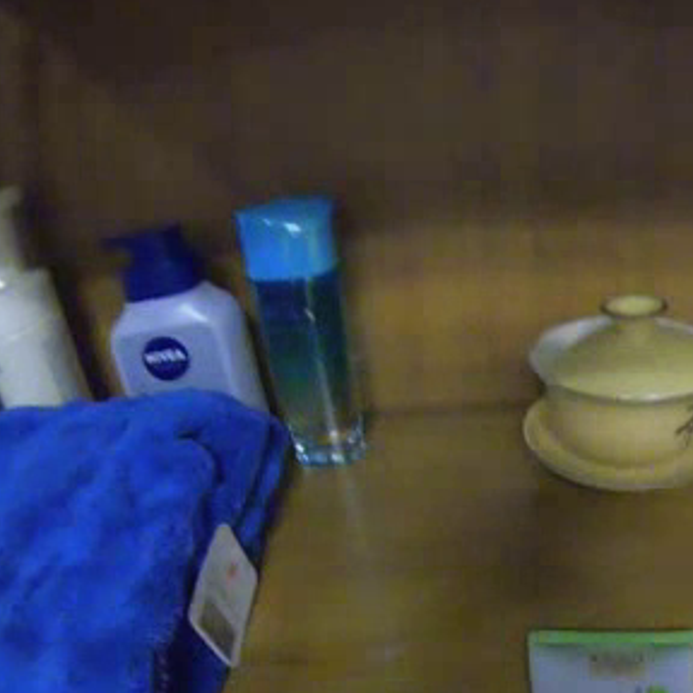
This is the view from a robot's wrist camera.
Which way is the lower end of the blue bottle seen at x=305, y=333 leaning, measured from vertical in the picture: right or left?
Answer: right
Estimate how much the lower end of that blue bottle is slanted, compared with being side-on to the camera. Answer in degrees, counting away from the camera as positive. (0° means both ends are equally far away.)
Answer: 22
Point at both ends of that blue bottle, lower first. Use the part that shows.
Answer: x=331, y=468 and x=287, y=199
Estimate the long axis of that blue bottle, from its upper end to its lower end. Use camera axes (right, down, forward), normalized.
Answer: x=0.14, y=0.91, z=0.39
